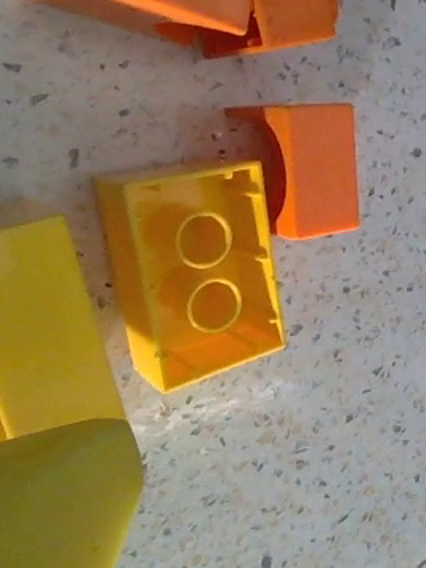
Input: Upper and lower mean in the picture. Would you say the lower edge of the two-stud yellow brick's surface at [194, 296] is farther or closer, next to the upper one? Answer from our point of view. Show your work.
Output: Normal (right, down, forward): x=0.39, y=0.16, z=-0.91
Result: Farther.
